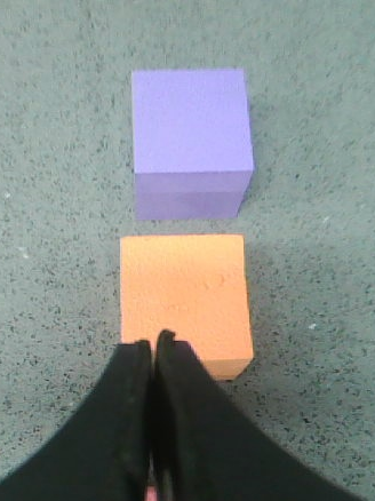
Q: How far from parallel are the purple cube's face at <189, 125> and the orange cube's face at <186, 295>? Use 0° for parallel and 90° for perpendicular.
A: 1°
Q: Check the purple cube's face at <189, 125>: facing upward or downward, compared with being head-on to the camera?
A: up
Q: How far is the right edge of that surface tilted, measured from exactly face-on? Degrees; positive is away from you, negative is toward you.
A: 4
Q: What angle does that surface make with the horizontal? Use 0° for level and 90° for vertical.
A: 1°
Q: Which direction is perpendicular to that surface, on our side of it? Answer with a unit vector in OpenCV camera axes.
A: [0.06, -0.33, -0.94]
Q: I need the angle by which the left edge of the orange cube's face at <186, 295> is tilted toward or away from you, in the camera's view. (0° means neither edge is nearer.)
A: toward by 4°
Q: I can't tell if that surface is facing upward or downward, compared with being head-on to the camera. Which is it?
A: up
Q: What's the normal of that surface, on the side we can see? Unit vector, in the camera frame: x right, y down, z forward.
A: [0.07, -0.34, -0.94]
